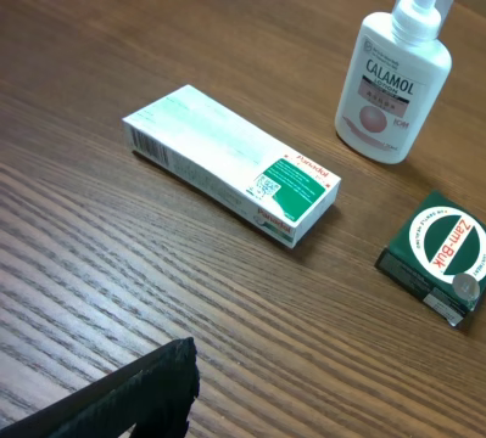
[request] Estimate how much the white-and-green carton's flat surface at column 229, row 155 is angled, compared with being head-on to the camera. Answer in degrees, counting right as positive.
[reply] -1
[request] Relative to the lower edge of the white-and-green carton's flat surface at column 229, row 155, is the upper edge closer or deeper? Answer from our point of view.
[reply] deeper
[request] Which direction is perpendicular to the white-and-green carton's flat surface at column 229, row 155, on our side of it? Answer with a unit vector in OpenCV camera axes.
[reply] x=0.00, y=-0.58, z=-0.81
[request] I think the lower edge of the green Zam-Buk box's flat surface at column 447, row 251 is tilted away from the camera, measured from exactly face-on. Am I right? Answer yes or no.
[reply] no
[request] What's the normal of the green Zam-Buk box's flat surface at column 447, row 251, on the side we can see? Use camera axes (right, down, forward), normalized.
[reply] x=-0.03, y=-0.53, z=-0.85
